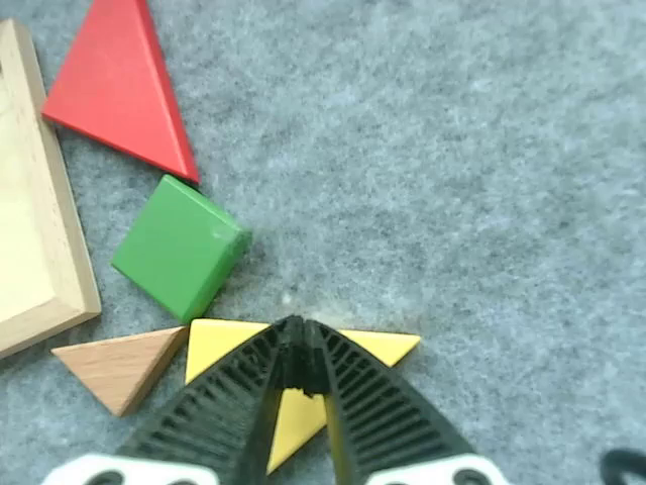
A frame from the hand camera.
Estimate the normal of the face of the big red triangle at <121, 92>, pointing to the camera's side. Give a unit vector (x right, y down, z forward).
x=-0.26, y=-0.15, z=-0.95
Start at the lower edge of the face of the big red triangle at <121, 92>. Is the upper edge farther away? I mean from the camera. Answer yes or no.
yes
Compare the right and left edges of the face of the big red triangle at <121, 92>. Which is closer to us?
right
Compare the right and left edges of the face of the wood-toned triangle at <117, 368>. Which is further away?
left
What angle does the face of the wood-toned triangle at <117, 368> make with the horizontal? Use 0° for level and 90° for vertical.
5°
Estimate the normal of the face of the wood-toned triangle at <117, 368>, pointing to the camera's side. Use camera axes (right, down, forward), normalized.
x=-0.24, y=-0.07, z=-0.97
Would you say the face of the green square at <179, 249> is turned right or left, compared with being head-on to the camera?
left
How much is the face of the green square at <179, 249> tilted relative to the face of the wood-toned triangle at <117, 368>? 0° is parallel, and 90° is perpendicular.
5°
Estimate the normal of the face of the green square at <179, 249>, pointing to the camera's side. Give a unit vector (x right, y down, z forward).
x=-0.29, y=-0.13, z=-0.95
